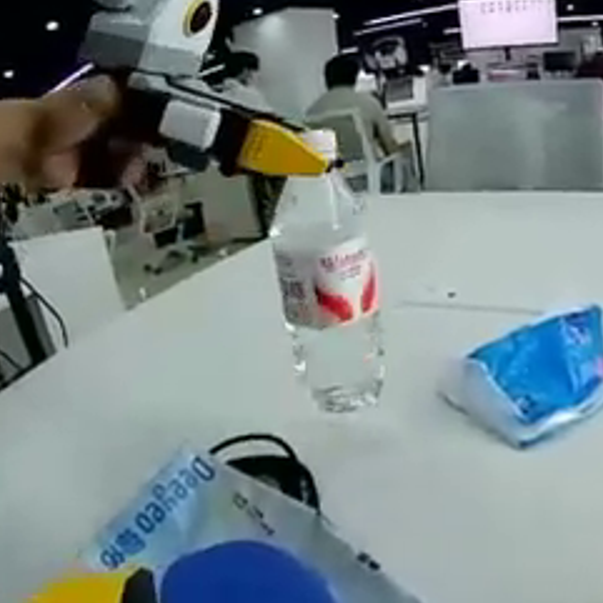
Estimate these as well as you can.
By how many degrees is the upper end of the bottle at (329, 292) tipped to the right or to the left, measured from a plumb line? 1 deg right
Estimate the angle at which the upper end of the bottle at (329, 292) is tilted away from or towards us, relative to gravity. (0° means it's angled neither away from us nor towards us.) 1 deg away
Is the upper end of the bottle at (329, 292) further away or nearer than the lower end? nearer
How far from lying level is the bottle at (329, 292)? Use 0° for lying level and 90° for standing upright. 88 deg
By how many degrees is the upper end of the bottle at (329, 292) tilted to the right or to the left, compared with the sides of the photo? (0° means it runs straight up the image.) 10 deg left
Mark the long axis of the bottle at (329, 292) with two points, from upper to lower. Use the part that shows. (309, 174) and (352, 410)
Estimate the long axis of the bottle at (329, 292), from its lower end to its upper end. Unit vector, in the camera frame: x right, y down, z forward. (-0.20, -0.93, -0.32)
